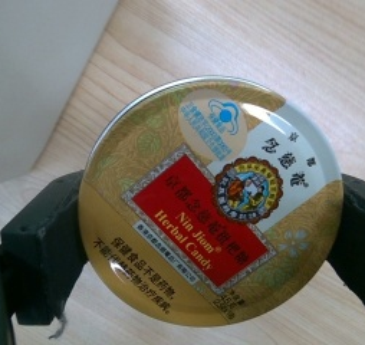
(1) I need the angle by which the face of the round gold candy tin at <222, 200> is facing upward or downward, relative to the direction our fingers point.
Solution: 3° up
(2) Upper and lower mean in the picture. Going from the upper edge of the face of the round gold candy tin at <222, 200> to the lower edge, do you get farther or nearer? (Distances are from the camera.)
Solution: farther
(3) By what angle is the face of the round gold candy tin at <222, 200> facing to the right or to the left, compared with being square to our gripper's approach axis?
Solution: 1° right
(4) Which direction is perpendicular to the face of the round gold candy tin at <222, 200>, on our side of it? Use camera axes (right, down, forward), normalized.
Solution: x=0.03, y=0.26, z=-0.97
